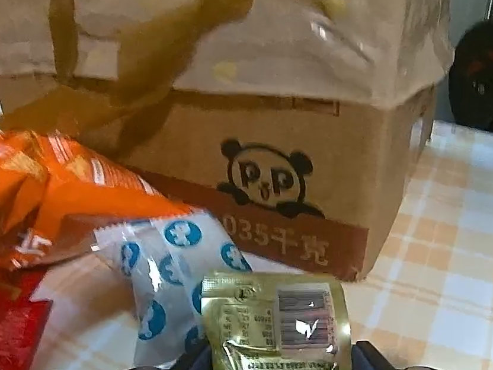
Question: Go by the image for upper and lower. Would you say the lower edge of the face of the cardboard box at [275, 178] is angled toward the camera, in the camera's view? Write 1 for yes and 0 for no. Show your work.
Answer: Normal (right, down, forward): x=-0.49, y=0.43, z=-0.76
Result: 0

